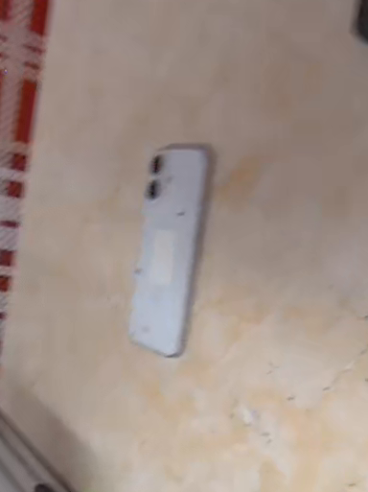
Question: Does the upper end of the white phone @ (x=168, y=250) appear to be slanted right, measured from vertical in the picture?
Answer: Yes

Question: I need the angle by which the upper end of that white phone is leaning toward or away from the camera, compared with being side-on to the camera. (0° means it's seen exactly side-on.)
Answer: 3 deg toward the camera

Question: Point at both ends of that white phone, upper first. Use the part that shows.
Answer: (x=184, y=143) and (x=152, y=354)

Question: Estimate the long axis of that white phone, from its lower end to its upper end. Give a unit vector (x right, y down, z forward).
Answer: (0.16, -0.99, -0.03)

